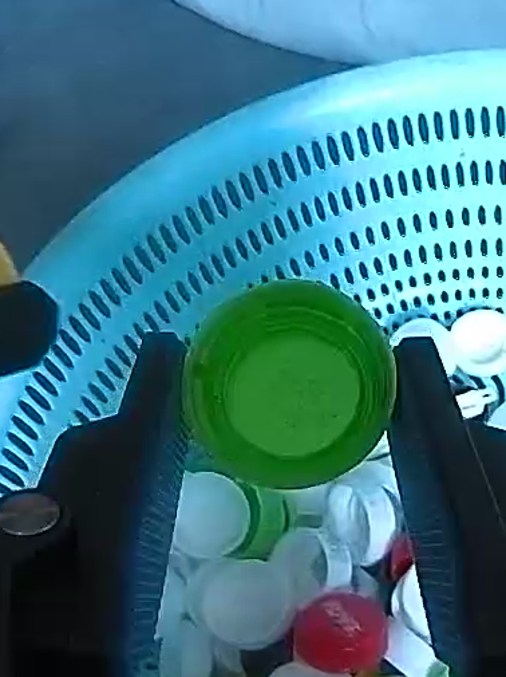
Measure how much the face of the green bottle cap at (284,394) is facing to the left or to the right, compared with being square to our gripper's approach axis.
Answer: 6° left
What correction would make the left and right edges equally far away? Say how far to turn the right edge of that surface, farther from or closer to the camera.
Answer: Turn it 4° farther from the camera
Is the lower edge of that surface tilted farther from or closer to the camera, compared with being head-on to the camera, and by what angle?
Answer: 3° closer
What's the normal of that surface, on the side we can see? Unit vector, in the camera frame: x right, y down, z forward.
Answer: (-0.11, -0.12, -0.99)
